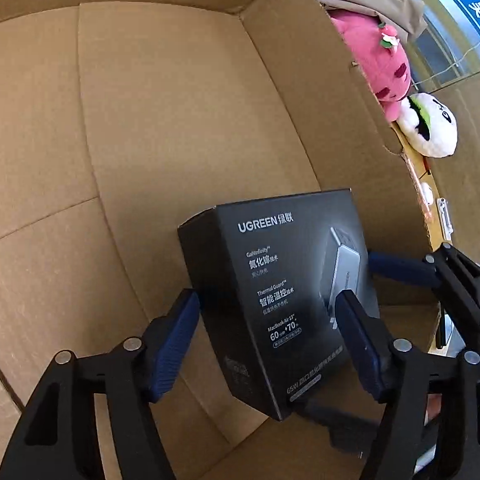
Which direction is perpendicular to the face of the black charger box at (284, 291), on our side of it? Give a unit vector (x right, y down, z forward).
(0.51, -0.15, -0.85)

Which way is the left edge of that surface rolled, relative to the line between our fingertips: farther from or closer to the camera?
Closer to the camera

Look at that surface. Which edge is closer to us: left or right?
The left edge

